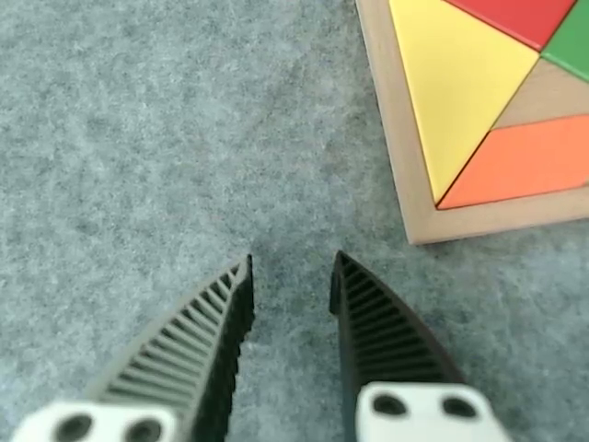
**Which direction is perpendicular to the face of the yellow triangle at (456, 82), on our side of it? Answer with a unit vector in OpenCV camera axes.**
(-0.09, -0.19, -0.98)

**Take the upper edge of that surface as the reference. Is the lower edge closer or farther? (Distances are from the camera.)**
closer

